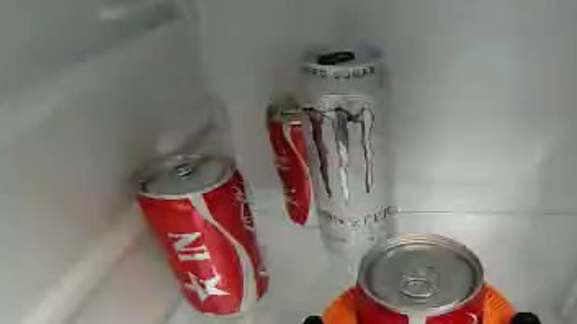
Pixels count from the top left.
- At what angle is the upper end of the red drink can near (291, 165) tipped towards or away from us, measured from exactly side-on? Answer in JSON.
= {"direction": "towards", "degrees": 32}
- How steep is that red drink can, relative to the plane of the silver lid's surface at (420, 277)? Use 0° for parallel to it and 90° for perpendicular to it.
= 80°
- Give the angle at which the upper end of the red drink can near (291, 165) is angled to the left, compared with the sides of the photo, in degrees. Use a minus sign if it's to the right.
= 10
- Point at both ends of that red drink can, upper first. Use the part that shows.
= (280, 99) and (302, 227)
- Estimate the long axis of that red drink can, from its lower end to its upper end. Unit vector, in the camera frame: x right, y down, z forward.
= x=-0.13, y=-0.85, z=-0.51
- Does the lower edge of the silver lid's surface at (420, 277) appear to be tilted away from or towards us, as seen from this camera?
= towards
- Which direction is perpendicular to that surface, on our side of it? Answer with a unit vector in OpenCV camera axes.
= x=-0.11, y=-0.93, z=-0.36
